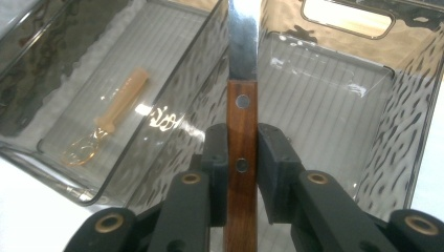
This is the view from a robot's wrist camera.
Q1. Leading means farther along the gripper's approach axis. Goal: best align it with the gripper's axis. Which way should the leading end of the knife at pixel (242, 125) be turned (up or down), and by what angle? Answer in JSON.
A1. {"turn": "down", "degrees": 72}

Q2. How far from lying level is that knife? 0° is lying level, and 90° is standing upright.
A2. 21°

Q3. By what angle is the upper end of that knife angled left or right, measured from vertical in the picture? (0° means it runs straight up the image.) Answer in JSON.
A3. {"direction": "right", "degrees": 1}

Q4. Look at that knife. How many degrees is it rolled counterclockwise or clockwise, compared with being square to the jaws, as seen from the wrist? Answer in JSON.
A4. {"direction": "clockwise", "degrees": 1}

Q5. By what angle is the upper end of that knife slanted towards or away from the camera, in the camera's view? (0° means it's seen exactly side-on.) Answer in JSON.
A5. {"direction": "none", "degrees": 0}

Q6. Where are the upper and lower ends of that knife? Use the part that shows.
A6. (243, 0) and (240, 251)

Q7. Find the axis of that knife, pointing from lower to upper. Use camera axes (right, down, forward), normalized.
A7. (0.01, -1.00, 0.00)

